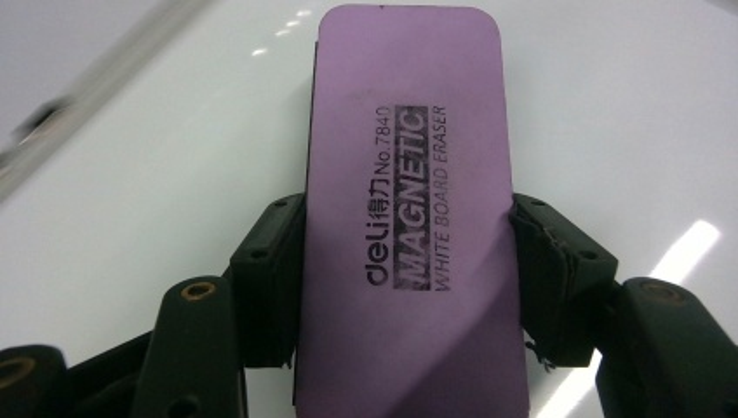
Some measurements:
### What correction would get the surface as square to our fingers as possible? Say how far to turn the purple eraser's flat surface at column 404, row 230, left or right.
turn it 1 degree left

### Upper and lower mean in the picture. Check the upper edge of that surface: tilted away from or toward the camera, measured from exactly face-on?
away

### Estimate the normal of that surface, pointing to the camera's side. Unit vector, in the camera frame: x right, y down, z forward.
[0.02, -0.23, -0.97]

